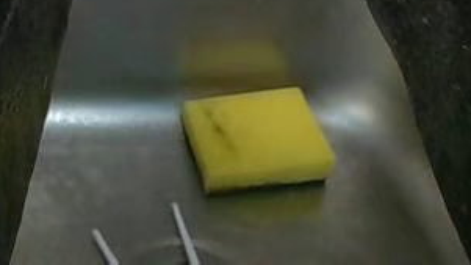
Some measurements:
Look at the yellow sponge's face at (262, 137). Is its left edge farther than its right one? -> no
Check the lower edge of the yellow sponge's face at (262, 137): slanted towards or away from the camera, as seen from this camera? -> towards the camera
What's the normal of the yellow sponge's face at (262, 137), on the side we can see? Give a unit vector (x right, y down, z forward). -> (0.20, -0.56, -0.80)
